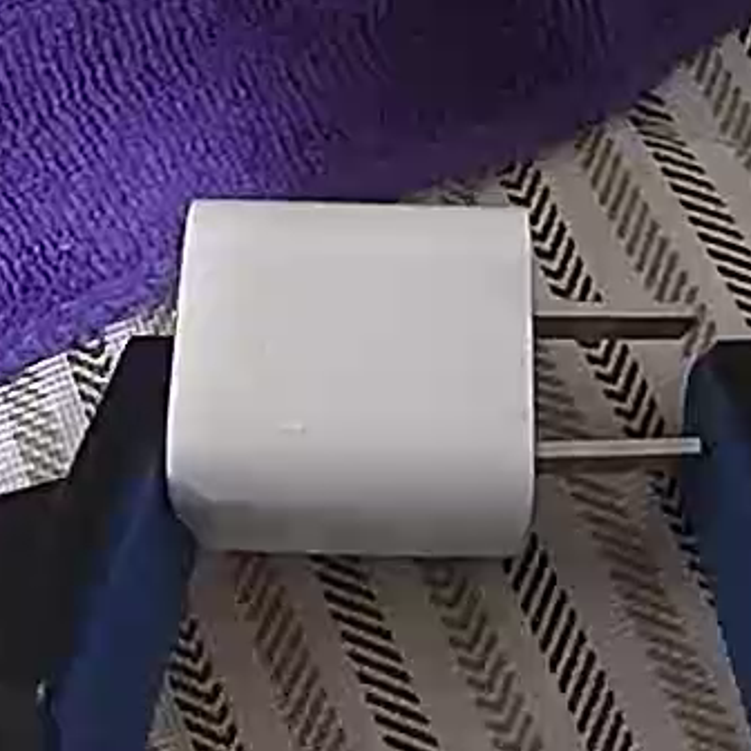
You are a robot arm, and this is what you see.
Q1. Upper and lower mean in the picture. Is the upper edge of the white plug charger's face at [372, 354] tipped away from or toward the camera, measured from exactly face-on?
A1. away

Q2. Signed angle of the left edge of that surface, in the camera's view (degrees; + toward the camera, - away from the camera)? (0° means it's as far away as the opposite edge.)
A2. 0

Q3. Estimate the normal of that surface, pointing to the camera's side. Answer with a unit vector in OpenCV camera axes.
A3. (0.00, -0.27, -0.96)

